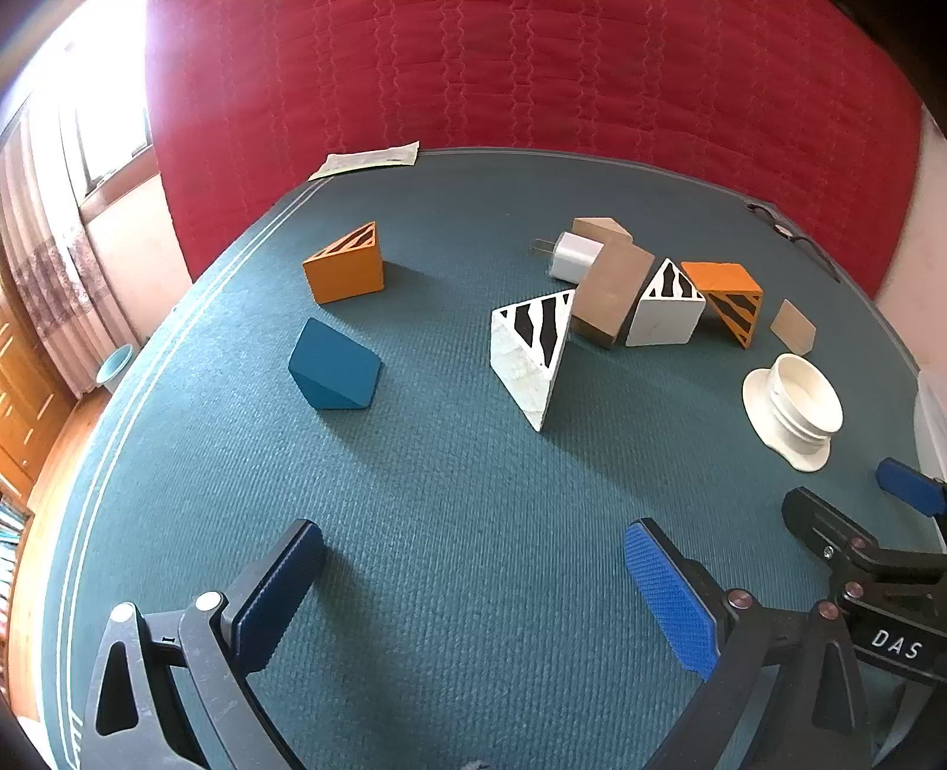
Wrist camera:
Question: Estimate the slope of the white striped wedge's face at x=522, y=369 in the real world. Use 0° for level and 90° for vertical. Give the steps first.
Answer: Normal (right, down, forward): (-0.89, 0.32, -0.33)
Up: (-0.02, -0.66, -0.75)
Result: 87 degrees

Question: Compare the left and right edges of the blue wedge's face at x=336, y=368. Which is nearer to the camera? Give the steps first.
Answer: Normal (right, down, forward): (0.70, -0.40, -0.59)
Result: The left edge

